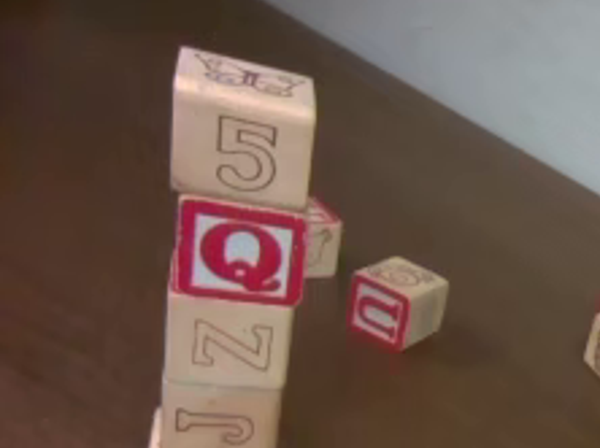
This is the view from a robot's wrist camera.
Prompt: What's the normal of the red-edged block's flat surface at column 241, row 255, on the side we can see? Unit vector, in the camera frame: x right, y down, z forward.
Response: [-0.02, 0.45, -0.89]

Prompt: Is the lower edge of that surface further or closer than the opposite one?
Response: Further.

